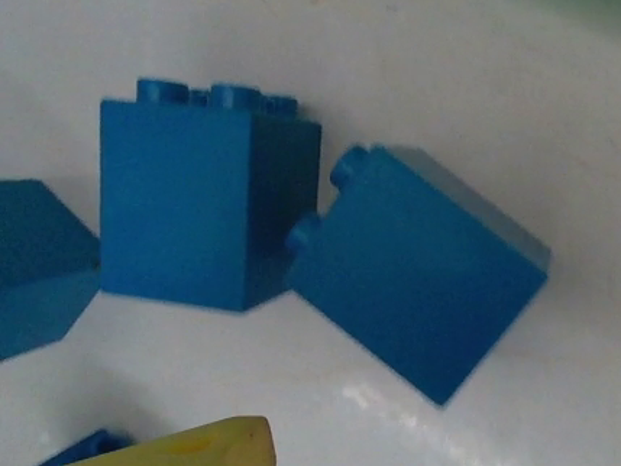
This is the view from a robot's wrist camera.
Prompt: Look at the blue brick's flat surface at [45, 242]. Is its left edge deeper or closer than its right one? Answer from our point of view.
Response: Closer.

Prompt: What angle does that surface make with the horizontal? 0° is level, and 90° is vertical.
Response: 89°.

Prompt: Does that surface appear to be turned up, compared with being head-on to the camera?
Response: Yes.

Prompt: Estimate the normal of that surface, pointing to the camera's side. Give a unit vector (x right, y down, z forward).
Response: (0.59, -0.71, -0.38)

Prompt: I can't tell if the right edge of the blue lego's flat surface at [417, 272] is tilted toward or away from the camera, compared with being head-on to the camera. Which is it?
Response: Toward.

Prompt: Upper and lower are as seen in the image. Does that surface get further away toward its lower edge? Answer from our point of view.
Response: Yes.

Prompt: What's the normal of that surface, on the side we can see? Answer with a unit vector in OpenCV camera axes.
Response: (-0.41, 0.12, -0.90)

